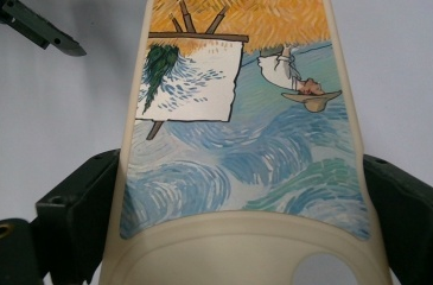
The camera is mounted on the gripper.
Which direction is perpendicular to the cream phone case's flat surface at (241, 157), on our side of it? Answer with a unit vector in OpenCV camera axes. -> x=0.00, y=-0.33, z=-0.94
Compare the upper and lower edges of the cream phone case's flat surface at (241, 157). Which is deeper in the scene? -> Upper.
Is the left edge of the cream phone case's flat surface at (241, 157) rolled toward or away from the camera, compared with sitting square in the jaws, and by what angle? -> 2° away.
